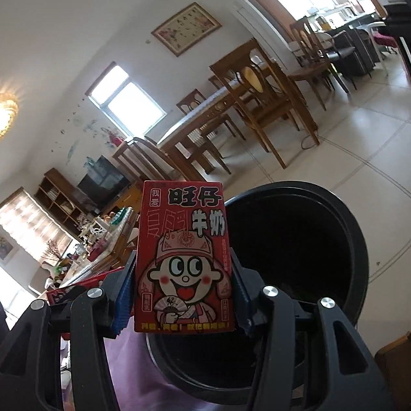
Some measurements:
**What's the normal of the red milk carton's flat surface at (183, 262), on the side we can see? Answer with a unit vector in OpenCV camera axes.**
[0.05, -0.43, -0.90]

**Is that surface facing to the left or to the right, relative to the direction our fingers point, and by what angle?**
Left by 4°

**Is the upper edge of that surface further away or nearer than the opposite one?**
Further away

